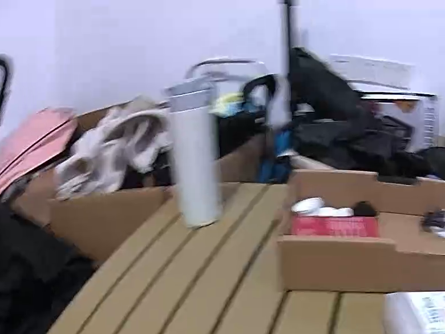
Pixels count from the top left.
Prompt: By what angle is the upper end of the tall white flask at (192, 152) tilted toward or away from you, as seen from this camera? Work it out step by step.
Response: Ends: upper (189, 80); lower (200, 226)
Axis, lower to upper (right, down, forward): x=-0.08, y=-0.94, z=-0.32
Result: Toward by 17°

